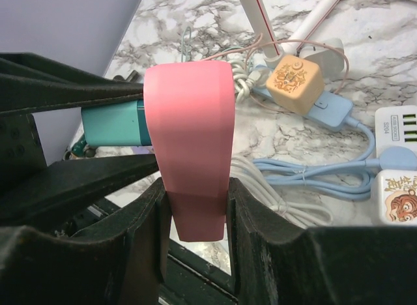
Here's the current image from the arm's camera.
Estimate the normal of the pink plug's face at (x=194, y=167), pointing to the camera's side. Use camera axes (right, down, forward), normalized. (0.04, 0.78, -0.62)
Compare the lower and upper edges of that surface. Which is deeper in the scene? Lower
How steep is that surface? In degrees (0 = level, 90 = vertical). 74°
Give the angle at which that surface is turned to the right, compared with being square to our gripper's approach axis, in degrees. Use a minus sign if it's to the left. 2
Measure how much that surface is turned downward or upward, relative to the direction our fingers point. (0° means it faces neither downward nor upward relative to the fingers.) 1° down
